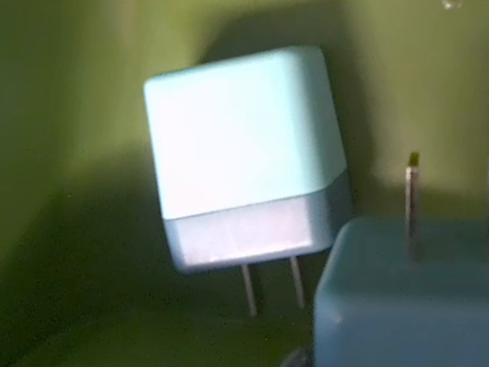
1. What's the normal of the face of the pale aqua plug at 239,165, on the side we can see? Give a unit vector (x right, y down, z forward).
x=-0.29, y=0.21, z=-0.93
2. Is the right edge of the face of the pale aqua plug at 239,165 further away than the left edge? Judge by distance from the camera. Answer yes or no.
No
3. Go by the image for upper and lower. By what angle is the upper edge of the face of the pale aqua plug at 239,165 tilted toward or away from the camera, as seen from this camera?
11° toward
